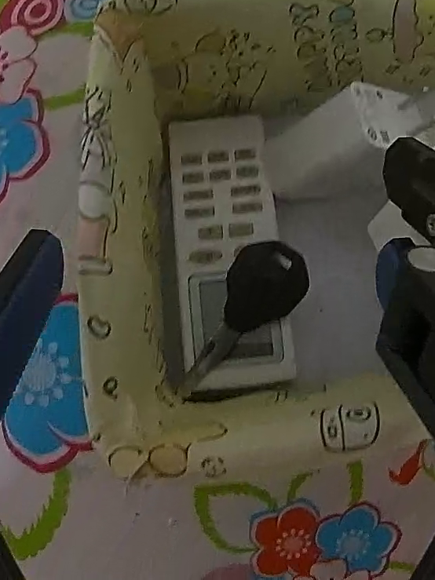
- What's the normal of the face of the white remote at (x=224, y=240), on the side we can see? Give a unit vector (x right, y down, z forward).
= [-0.03, -0.14, -0.99]
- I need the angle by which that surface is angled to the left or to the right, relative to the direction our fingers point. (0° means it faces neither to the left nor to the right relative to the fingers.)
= left by 4 deg
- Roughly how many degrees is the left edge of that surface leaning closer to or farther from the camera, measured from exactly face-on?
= farther by 1 deg
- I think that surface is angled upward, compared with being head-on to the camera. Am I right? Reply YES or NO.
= YES
